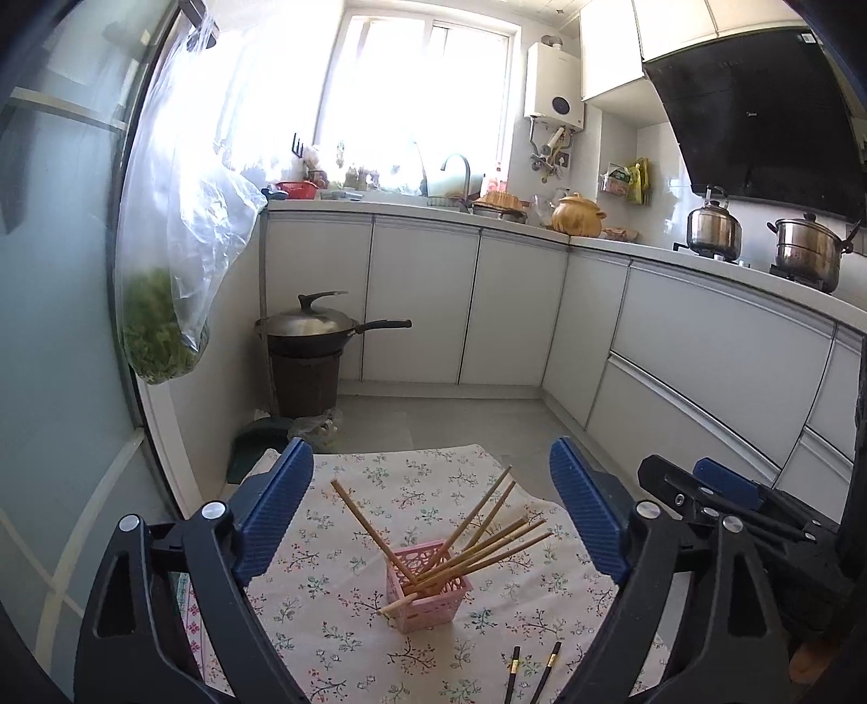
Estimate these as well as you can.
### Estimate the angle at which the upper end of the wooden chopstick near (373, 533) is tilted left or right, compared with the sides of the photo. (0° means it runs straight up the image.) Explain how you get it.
Ends: upper (333, 480); lower (416, 584)
Result: 39 deg left

